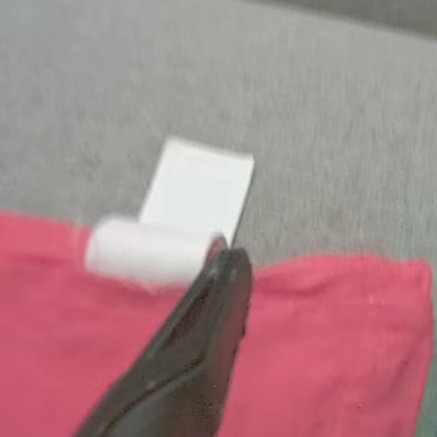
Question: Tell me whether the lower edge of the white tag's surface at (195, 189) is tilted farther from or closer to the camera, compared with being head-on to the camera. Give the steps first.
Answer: Normal (right, down, forward): [-0.05, -0.63, -0.78]
Result: Closer to the camera.

